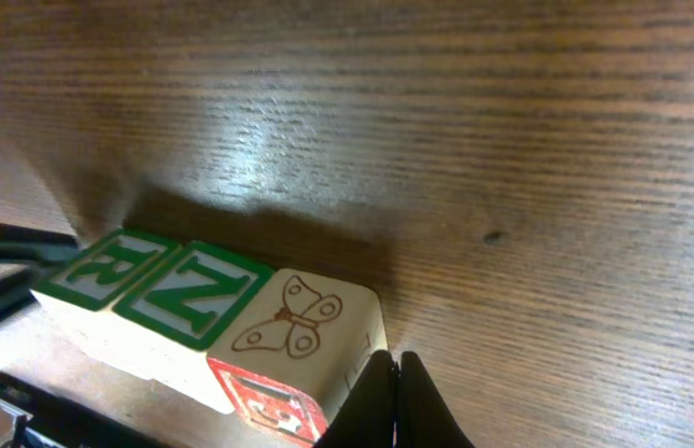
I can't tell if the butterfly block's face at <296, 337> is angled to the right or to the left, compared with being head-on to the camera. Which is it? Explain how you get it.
Normal (right, down, forward): [-0.13, -0.76, -0.64]
Result: Left
